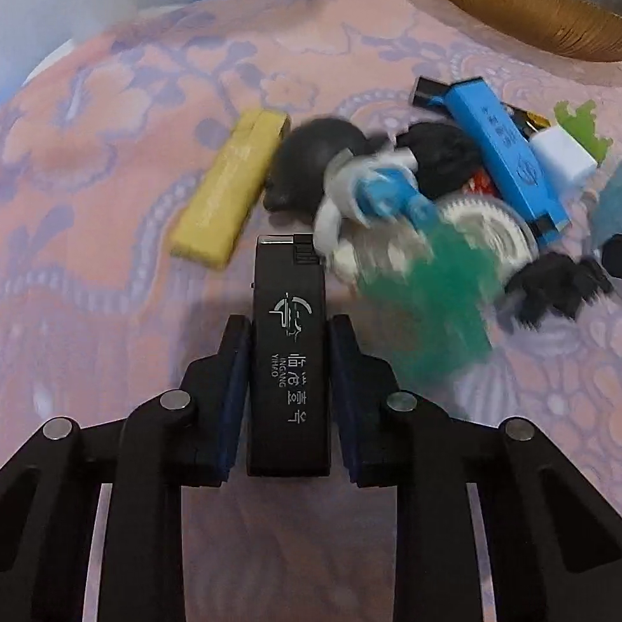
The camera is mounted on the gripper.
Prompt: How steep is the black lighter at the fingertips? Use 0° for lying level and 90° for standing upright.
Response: 1°

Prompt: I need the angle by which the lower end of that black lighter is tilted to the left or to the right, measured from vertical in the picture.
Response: 0°

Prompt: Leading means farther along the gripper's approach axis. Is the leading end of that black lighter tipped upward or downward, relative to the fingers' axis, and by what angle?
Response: 42° up

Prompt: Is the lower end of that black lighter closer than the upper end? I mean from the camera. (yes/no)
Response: yes

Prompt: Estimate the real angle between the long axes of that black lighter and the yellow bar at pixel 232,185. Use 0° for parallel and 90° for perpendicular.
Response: 18°

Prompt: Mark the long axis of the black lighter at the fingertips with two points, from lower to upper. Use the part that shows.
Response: 289,476 and 290,234

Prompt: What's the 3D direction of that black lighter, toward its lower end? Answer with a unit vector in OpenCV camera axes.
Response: (0.02, 0.94, -0.34)

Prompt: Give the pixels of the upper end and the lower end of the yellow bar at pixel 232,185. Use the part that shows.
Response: 274,107 and 191,264

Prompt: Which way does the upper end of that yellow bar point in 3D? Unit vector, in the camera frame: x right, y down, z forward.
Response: (0.29, -0.89, 0.34)

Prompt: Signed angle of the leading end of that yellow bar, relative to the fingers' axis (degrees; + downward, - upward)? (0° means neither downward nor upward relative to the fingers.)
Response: -42

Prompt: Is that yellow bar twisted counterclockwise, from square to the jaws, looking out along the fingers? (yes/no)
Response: no

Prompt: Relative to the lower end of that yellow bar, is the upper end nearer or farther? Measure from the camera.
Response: farther

